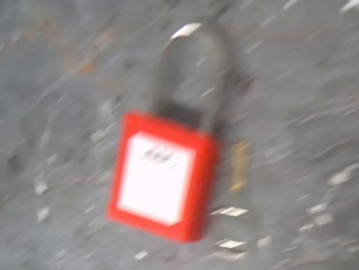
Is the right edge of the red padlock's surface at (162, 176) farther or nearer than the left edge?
Nearer

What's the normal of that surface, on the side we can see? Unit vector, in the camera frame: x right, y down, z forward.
(-0.39, -0.22, -0.89)

